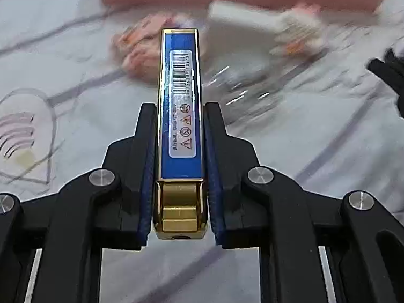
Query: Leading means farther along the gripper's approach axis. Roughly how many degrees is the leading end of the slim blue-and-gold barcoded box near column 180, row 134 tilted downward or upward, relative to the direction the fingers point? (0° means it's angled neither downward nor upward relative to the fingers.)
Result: Upward by 33 degrees
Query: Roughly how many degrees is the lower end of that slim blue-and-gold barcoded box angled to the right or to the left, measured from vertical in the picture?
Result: 0 degrees
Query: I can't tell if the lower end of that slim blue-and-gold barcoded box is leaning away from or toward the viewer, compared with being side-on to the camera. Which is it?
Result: Toward the viewer
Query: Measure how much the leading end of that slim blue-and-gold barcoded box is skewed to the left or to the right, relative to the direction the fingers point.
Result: To the right by 1 degree
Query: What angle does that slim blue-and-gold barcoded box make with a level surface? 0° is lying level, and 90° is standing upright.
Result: 8 degrees
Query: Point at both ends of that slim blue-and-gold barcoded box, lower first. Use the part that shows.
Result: column 179, row 238 and column 180, row 29
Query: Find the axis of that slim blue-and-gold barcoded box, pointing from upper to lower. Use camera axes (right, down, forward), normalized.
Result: (0.03, 0.94, -0.34)
